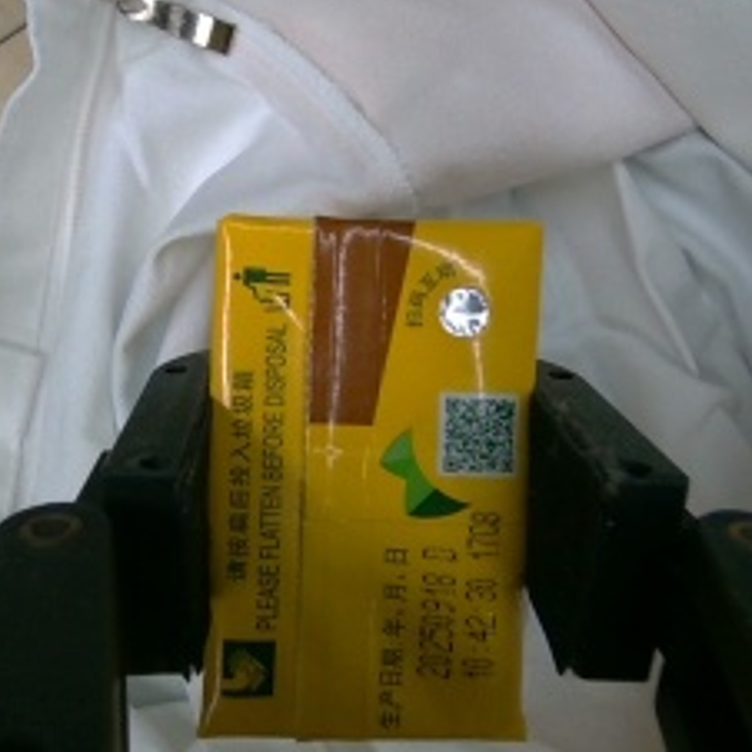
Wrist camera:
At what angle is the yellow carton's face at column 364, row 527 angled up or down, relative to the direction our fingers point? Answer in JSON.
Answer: {"direction": "up", "degrees": 18}
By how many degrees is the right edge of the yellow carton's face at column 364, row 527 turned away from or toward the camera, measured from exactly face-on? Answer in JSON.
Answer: {"direction": "away", "degrees": 7}
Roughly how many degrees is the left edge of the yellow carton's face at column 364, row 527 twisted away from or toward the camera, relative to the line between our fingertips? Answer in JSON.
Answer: {"direction": "toward", "degrees": 1}
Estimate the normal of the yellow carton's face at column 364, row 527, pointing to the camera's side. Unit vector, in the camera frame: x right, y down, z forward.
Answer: x=0.14, y=0.01, z=-0.99
